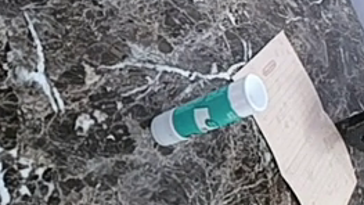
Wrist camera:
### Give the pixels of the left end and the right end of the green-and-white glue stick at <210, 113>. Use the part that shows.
<153, 136> and <266, 89>

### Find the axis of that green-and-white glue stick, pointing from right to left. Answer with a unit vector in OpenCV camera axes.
(-0.71, 0.31, 0.64)

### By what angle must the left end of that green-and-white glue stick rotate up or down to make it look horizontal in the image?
Turn it up by 22 degrees.

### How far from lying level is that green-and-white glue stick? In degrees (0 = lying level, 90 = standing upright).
89 degrees.

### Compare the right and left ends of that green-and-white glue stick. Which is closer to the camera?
The right end.

